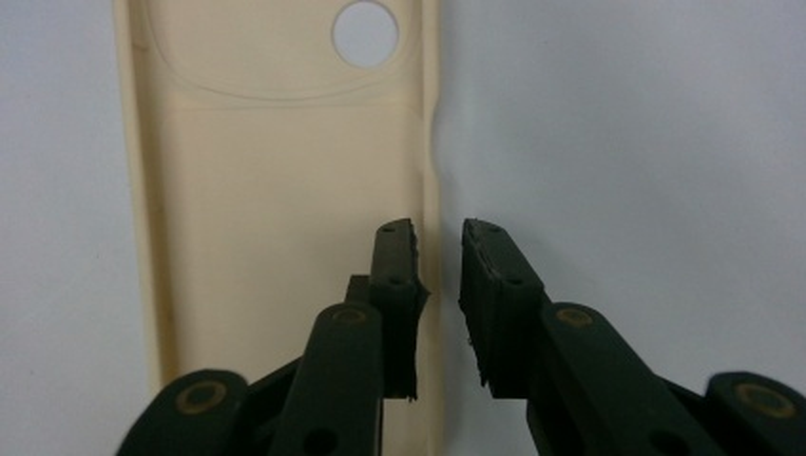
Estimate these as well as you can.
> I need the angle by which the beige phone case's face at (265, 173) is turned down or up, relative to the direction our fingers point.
12 degrees up
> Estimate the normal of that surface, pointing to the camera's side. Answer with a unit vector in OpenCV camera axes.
x=-0.02, y=0.11, z=-0.99
